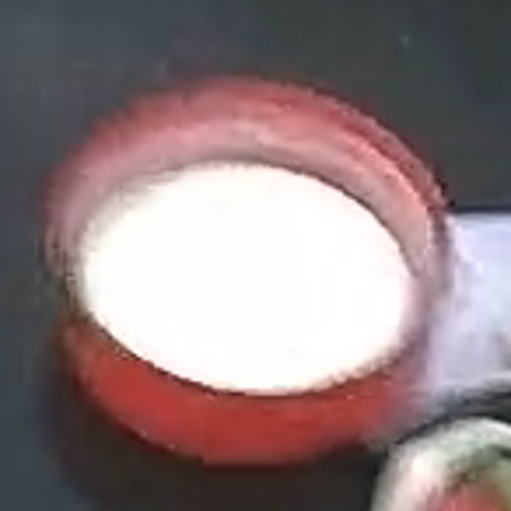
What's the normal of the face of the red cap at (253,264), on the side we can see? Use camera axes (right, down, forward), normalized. (0.01, -0.31, -0.95)
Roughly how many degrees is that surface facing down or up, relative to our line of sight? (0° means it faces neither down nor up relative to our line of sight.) Up by 18 deg
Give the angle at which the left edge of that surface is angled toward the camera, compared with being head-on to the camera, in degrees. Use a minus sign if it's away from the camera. 1
